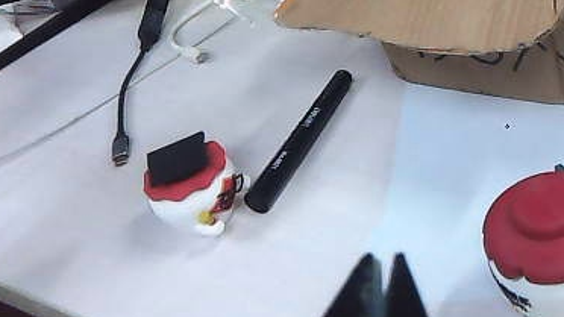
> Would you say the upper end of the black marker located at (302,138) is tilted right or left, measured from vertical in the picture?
Right.
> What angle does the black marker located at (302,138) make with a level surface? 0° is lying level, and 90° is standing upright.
0 degrees.
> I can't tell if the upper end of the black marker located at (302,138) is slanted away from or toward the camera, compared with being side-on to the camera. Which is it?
Away.
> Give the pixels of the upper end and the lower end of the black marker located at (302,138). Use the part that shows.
(348,72) and (252,209)
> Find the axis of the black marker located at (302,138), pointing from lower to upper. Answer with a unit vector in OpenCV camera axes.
(0.46, -0.67, 0.58)
